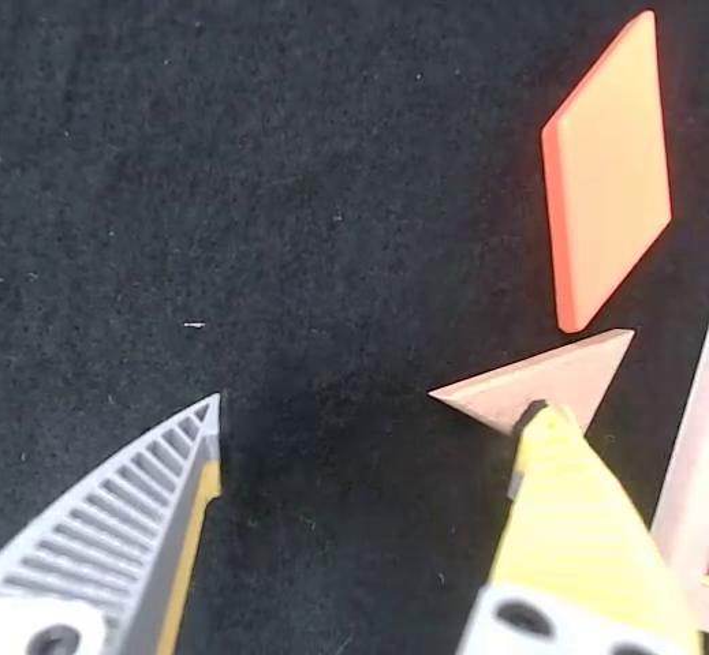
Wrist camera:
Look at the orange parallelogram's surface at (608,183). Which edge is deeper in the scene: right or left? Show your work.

Normal (right, down, forward): (0.32, 0.06, -0.95)
Result: Right

